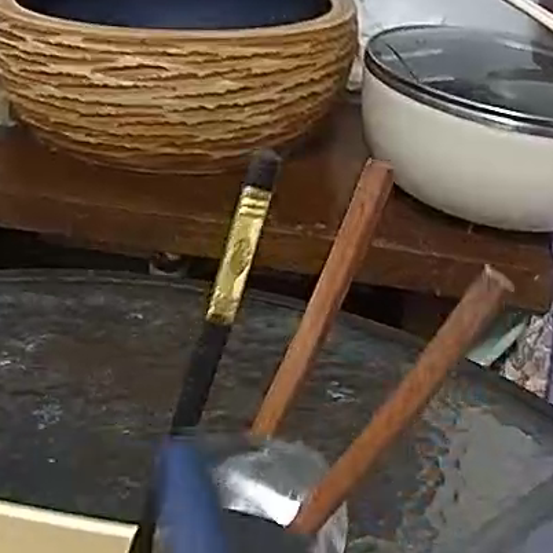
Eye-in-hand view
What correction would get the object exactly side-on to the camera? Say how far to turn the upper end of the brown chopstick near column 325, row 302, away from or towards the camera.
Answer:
turn it 4° away from the camera
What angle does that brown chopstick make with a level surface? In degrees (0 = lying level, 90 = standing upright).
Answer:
59°
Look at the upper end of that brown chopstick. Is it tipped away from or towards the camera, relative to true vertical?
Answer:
away
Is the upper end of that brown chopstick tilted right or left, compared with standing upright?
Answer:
right
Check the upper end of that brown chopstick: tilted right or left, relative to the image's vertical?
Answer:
right
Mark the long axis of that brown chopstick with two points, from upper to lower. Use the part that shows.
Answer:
column 384, row 162 and column 259, row 440
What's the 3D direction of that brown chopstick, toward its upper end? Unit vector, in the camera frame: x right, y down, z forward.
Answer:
(0.41, -0.91, -0.06)
